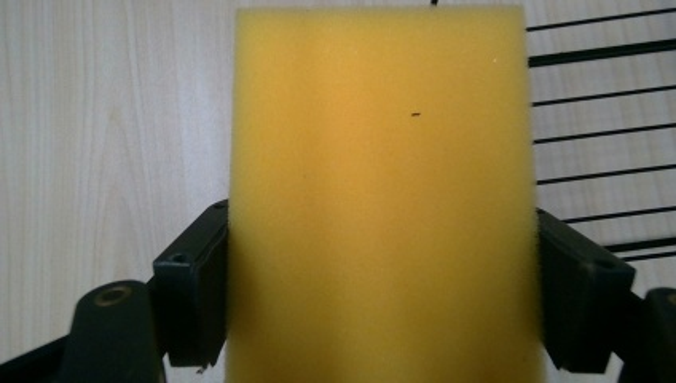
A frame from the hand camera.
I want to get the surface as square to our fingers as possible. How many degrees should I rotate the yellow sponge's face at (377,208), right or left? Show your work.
Normal (right, down, forward): (-0.02, -0.03, -1.00)
Fingers: (-0.01, -0.31, 0.95)
Result: Turn it right by 2 degrees
